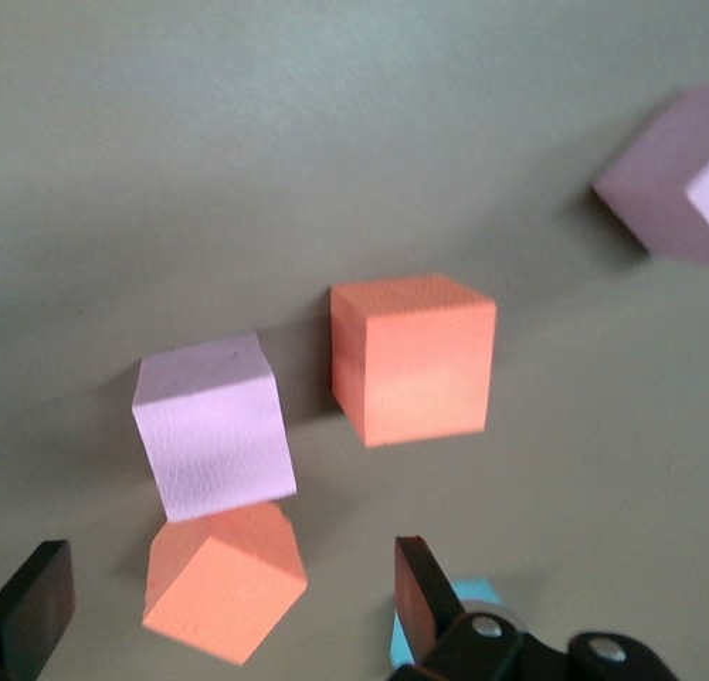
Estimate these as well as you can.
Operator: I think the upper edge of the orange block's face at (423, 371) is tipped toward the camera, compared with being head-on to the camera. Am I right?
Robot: yes
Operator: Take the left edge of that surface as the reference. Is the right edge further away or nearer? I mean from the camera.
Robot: further away
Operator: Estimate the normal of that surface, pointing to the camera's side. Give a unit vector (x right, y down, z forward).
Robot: x=0.25, y=0.34, z=-0.91
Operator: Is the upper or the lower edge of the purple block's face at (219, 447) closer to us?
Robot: the upper edge
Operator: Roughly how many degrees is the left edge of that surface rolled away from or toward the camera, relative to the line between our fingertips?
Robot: 7° toward the camera
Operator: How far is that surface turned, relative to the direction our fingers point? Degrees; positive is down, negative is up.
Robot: 13
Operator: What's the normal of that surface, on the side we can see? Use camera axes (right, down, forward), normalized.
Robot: x=0.27, y=0.33, z=-0.90
